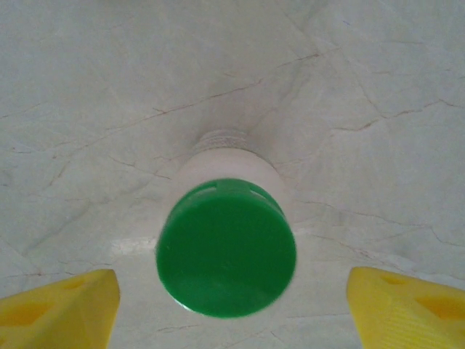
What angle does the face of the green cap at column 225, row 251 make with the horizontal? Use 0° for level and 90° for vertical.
4 degrees
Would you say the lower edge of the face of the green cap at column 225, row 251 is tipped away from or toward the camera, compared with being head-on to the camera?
away
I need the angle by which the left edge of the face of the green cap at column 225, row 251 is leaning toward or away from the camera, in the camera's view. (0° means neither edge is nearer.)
0 degrees
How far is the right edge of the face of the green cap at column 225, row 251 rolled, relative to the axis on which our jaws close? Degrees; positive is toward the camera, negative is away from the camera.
-1
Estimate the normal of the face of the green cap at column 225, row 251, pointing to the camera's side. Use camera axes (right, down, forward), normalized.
[0.02, 0.20, -0.98]
